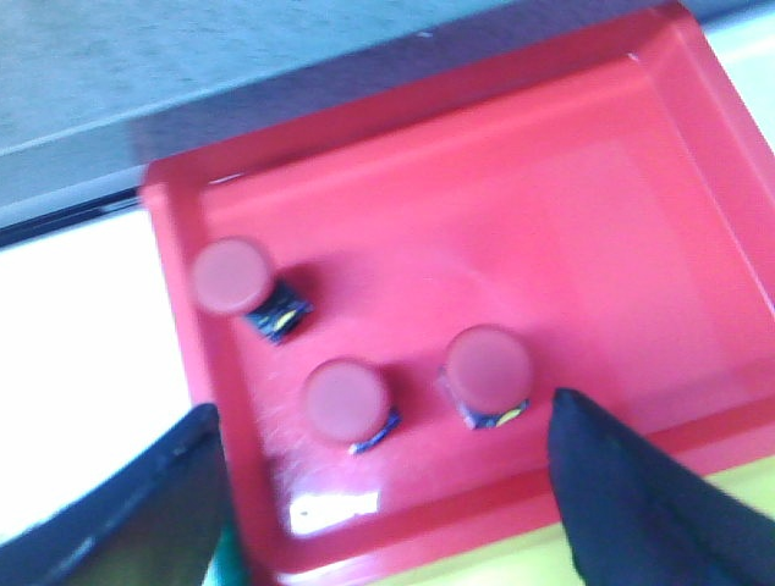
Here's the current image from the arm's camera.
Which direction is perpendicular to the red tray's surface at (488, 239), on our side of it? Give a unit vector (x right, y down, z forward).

x=-0.07, y=-0.25, z=-0.96

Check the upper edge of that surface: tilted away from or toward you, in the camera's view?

Away from me

